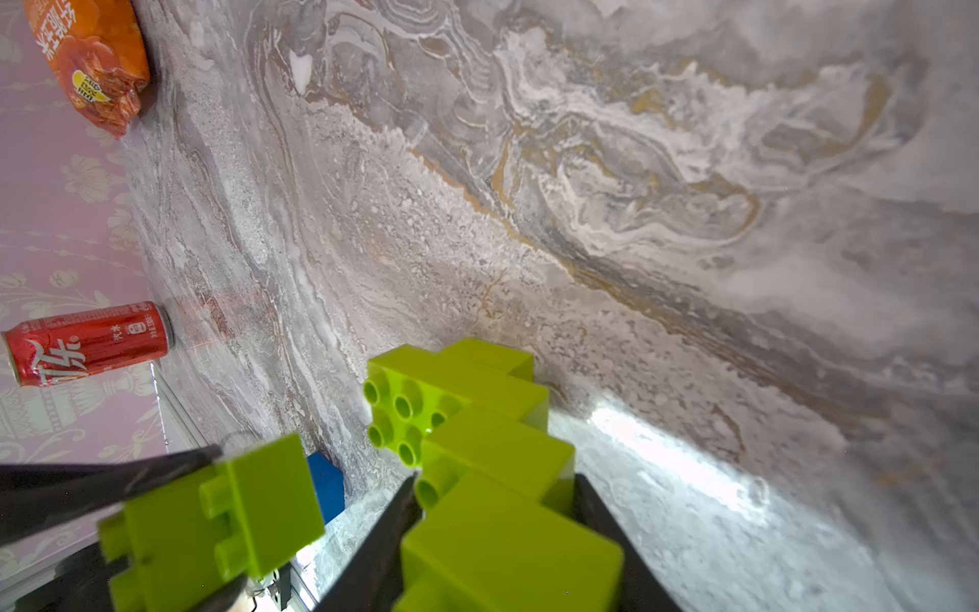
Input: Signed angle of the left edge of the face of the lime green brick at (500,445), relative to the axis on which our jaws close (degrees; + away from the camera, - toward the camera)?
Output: 0
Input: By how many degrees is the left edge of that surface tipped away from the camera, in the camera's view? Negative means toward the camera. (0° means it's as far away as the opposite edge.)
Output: -1
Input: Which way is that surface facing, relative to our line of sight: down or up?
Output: up
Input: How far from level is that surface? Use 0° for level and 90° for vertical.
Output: 87°
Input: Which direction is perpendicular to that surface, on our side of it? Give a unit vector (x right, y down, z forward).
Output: (0.00, -0.94, -0.33)
